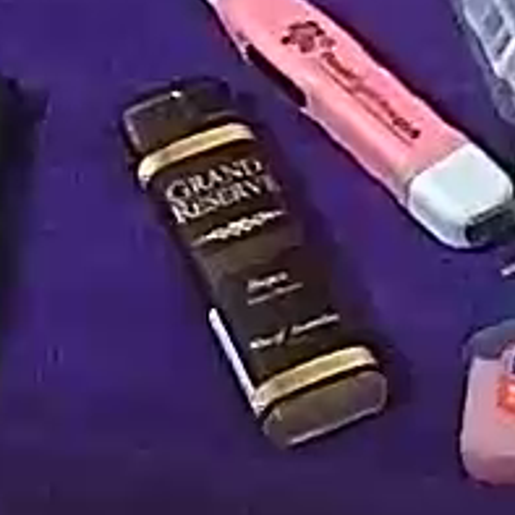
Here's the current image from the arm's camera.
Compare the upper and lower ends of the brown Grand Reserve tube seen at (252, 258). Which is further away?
upper

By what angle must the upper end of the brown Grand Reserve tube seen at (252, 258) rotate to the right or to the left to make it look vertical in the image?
turn it right by 27 degrees

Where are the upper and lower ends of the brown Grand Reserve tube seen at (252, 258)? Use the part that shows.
(166, 86) and (339, 430)

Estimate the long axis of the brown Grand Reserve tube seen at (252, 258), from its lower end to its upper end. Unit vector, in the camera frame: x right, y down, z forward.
(-0.37, -0.74, 0.57)

